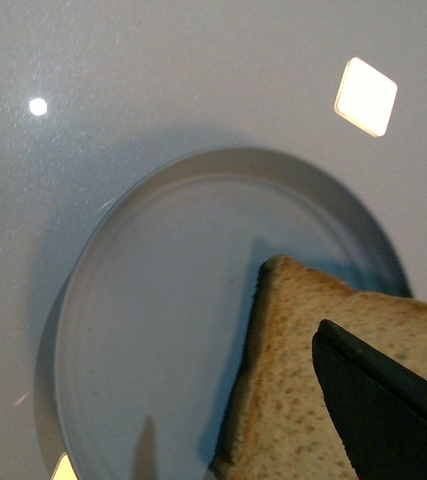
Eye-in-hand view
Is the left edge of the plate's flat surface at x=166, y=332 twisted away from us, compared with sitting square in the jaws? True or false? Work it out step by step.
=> Normal (right, down, forward): x=0.53, y=-0.11, z=-0.84
Line between the fingertips: x=0.96, y=0.03, z=0.26
Result: false
